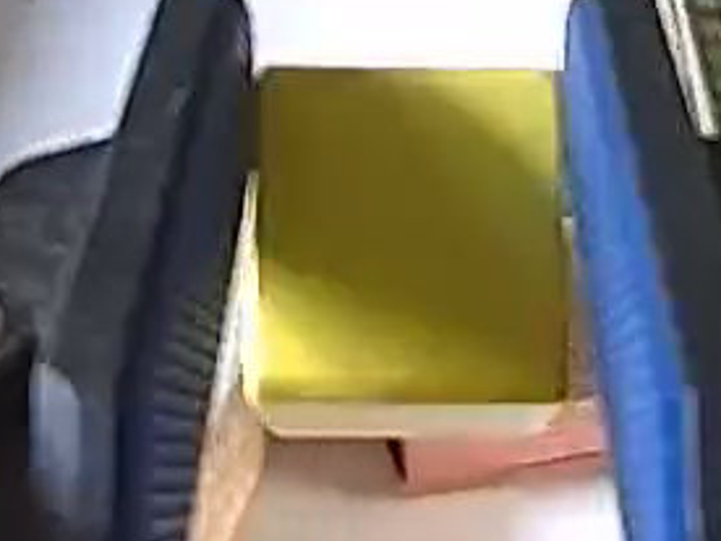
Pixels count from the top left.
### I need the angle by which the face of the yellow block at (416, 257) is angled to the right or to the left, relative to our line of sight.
right by 3 degrees

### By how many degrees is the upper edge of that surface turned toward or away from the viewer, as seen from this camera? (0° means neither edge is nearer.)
away by 3 degrees

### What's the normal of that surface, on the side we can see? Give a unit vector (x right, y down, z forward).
(0.02, -0.05, -1.00)

